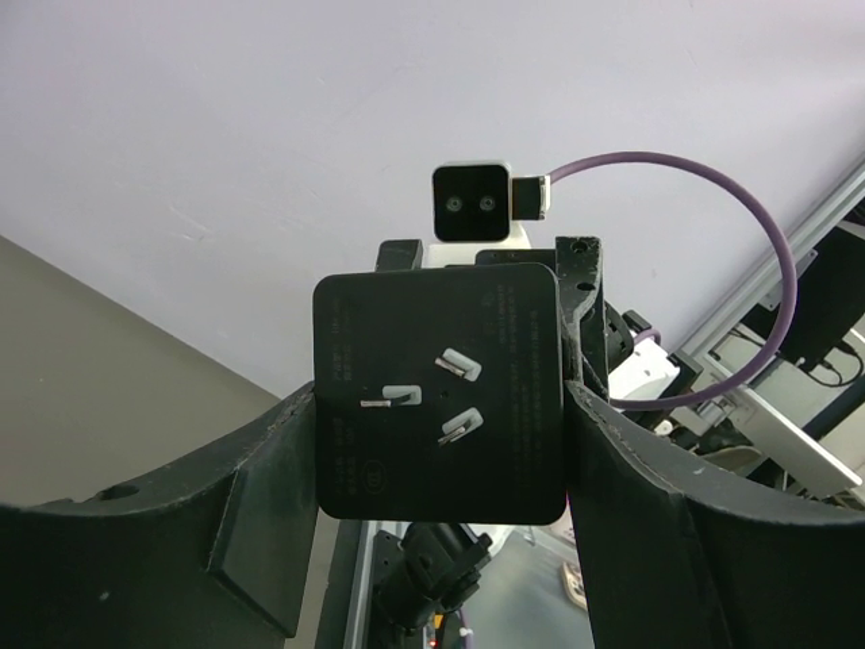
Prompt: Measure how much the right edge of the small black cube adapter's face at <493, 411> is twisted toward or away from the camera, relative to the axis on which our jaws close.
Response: Toward the camera by 8°.

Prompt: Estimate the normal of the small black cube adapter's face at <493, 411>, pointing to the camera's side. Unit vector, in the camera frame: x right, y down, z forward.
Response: (-0.17, -0.02, -0.99)

